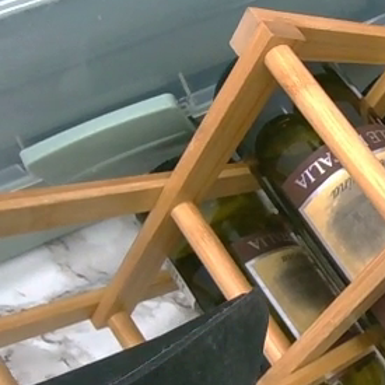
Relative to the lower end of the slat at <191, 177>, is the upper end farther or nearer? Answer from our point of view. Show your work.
Ends: upper <276, 39>; lower <101, 326>
Axis, lower to upper (right, down, forward): [0.37, -0.64, -0.67]
Result: nearer
